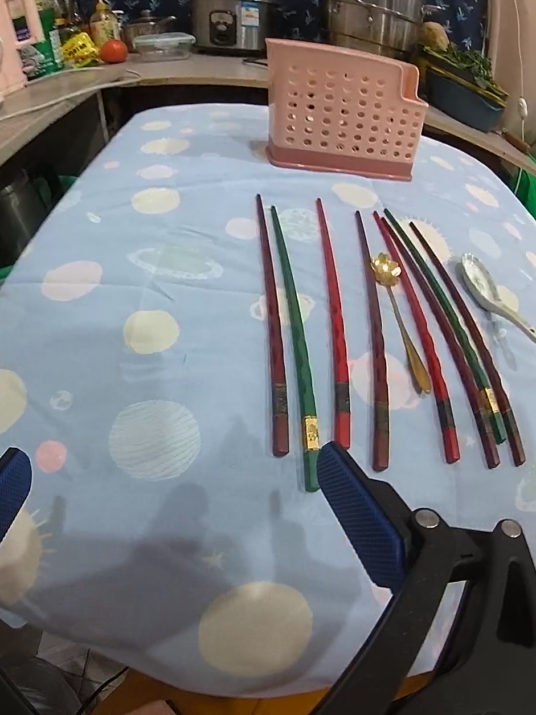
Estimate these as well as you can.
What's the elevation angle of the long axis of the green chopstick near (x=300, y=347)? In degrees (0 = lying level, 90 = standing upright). 1 deg
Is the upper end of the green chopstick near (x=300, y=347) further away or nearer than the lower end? further away
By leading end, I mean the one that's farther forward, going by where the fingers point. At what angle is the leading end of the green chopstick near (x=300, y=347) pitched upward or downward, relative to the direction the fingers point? upward by 39 deg
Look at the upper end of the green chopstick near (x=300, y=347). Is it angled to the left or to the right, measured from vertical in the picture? to the left
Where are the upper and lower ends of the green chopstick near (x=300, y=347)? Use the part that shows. (x=271, y=205) and (x=314, y=491)
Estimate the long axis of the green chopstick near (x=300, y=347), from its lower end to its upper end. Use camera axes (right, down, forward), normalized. x=-0.07, y=-0.83, z=0.55
